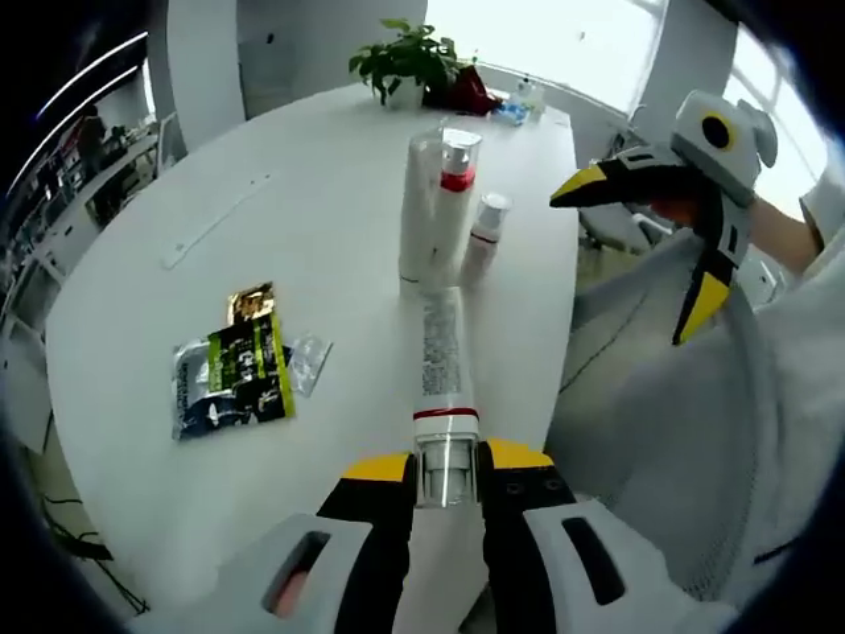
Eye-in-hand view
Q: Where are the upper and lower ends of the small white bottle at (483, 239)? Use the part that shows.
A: (498, 194) and (468, 285)
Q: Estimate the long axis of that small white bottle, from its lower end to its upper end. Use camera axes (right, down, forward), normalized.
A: [0.12, -0.61, -0.78]
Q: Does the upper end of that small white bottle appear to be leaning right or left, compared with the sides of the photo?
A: Right
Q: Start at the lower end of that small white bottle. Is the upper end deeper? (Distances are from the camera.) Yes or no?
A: No
